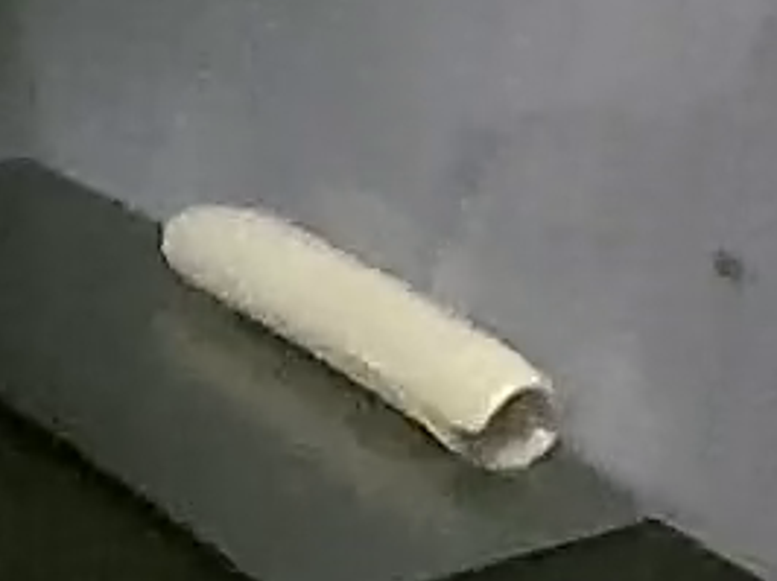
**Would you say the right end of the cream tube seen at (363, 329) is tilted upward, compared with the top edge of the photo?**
no

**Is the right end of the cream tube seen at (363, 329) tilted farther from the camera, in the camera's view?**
no

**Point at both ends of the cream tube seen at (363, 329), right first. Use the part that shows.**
(554, 447) and (168, 216)

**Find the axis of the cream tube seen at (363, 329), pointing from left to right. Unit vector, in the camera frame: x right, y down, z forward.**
(0.71, 0.43, -0.56)

